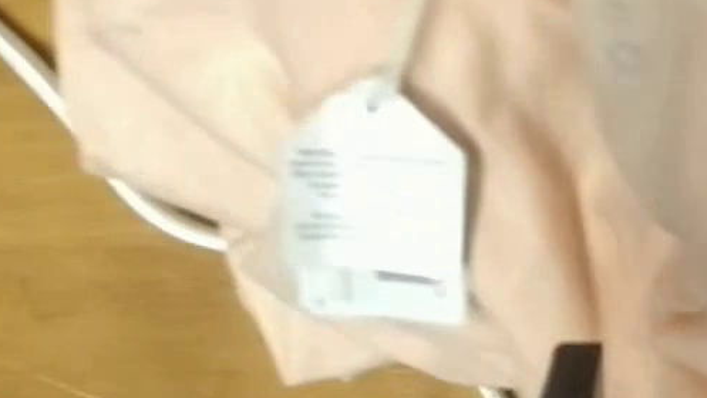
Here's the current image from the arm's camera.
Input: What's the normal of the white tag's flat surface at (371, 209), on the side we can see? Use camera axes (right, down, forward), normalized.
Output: [-0.40, 0.43, -0.81]
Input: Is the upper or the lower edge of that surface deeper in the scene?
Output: lower
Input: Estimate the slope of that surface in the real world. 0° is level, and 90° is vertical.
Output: 4°
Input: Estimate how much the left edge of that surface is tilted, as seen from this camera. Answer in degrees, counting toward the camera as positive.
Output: -26
